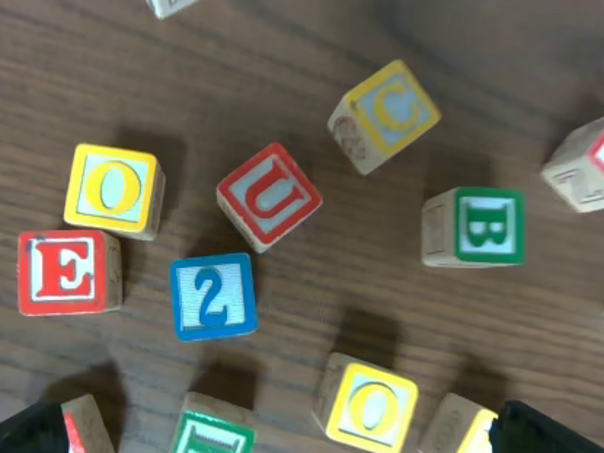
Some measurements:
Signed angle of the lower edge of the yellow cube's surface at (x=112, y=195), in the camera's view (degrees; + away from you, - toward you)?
-11
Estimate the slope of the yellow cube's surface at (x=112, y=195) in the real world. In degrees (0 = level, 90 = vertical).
1 deg.
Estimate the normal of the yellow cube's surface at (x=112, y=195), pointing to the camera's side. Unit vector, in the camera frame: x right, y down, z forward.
[0.16, -0.12, -0.98]
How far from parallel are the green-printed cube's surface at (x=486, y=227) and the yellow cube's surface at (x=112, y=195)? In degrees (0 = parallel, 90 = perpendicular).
3 deg.
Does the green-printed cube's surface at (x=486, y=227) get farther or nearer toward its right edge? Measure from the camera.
Farther.
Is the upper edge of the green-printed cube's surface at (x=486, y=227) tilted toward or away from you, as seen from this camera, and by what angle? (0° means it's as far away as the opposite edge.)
6 deg away from me.
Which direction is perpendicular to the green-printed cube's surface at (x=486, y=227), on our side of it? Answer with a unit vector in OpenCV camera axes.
[0.11, -0.10, -0.99]
